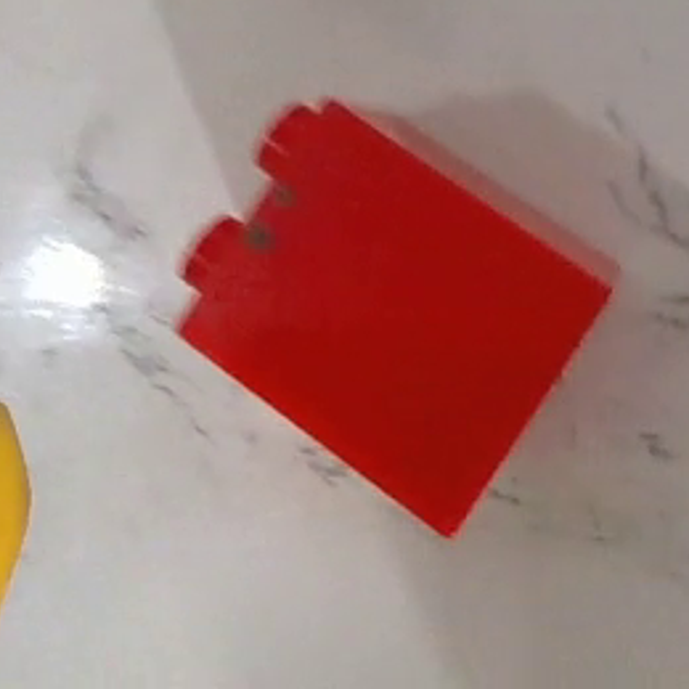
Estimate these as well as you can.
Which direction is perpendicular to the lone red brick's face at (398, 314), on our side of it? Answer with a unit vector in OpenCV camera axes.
(-0.28, 0.12, -0.95)
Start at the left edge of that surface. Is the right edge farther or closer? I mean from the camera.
closer
